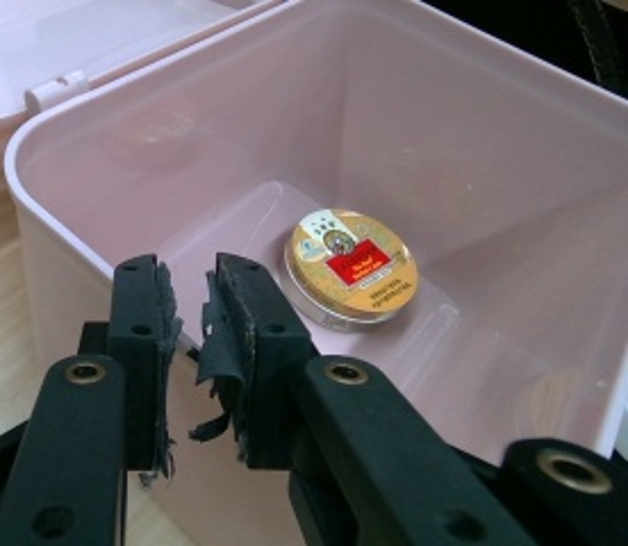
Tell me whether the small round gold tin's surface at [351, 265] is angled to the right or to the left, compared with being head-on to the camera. Right.
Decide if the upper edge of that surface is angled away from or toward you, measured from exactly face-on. Away.
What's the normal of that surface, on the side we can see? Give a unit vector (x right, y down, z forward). (0.38, -0.56, -0.74)
